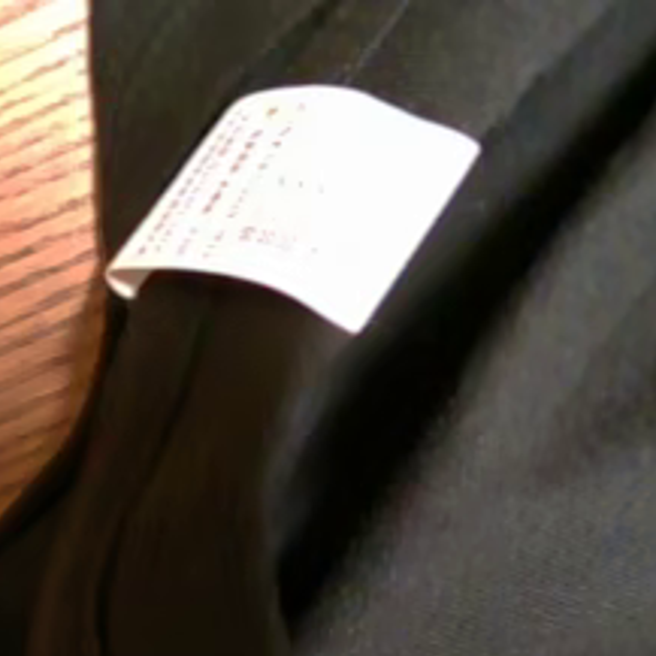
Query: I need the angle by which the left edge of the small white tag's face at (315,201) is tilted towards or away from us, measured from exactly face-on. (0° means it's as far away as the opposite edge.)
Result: Towards by 16 degrees
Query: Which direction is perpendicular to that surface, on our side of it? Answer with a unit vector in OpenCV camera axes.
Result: (0.29, -0.02, -0.96)
